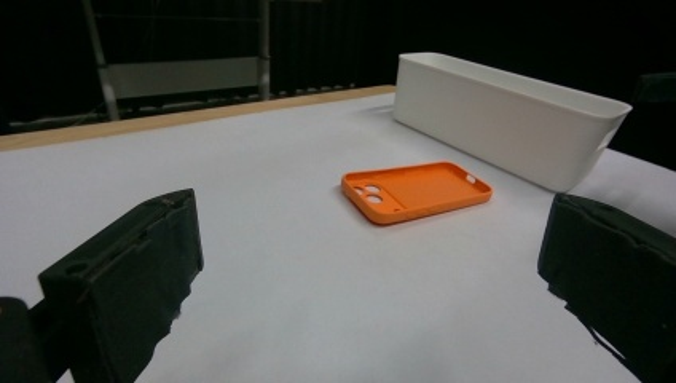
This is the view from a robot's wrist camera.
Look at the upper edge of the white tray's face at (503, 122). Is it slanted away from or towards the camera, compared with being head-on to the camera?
Towards
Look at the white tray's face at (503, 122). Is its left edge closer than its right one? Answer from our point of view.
Nope
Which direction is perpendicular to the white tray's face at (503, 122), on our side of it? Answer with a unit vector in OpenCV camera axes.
[-0.76, 0.32, -0.57]
